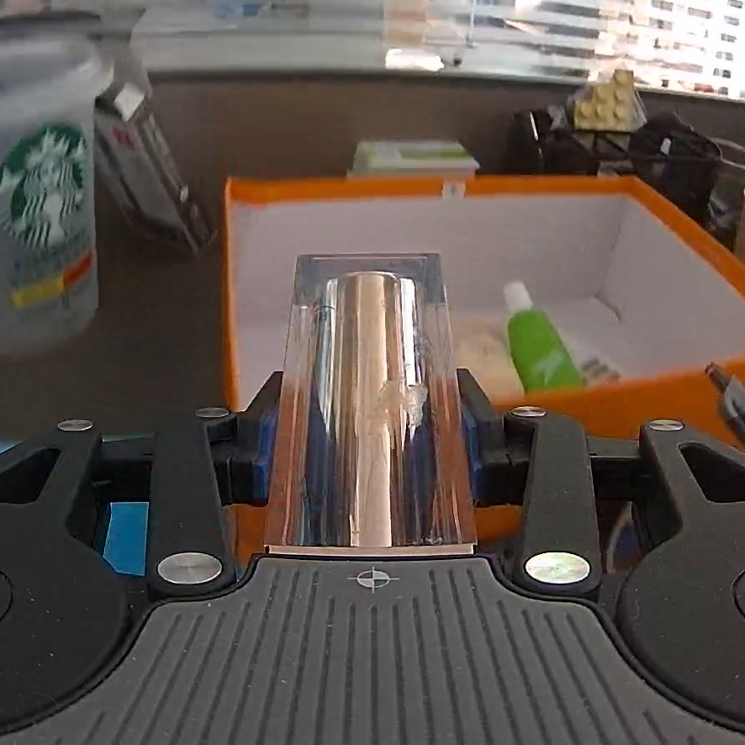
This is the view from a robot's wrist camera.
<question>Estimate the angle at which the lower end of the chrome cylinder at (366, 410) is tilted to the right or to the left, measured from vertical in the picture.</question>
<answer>Right by 2 degrees.</answer>
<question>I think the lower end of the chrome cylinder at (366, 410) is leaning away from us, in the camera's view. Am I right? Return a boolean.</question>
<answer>False</answer>
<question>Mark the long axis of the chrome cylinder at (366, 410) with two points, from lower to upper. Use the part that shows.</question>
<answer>(371, 548) and (362, 271)</answer>
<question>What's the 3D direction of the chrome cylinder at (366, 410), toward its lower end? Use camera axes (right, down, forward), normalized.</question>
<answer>[0.03, 0.65, -0.76]</answer>
